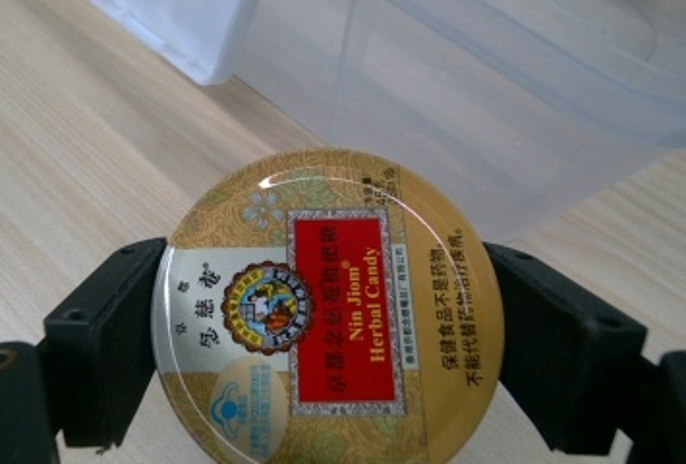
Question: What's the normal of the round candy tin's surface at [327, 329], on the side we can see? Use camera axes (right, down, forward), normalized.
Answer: [0.13, -0.25, -0.96]

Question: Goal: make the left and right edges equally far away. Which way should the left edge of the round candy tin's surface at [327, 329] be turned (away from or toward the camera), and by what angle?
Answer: Turn it 6° away from the camera.

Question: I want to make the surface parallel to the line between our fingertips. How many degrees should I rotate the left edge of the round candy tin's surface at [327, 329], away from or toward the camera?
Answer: Turn it 2° toward the camera.

